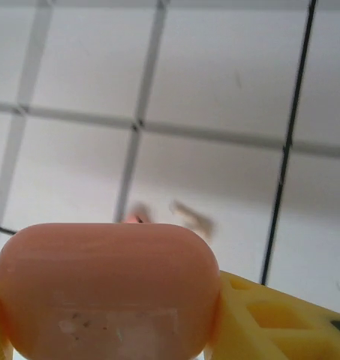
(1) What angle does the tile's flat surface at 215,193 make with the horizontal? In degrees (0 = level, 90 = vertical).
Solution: 0°
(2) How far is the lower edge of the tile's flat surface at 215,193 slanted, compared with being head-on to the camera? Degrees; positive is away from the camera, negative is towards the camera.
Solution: -4
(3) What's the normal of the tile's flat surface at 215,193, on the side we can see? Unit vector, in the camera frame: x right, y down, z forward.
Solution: (-0.04, -0.12, -0.99)
